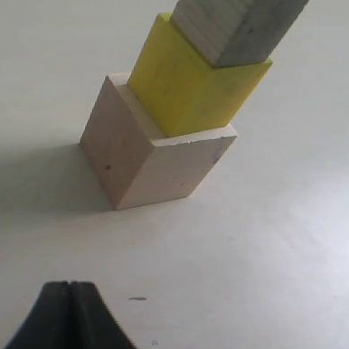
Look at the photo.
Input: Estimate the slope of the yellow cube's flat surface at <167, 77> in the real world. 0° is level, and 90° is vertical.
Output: 90 degrees.
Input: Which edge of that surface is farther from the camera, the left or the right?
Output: Left.
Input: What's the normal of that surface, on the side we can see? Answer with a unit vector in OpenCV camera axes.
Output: x=-0.72, y=0.19, z=-0.66
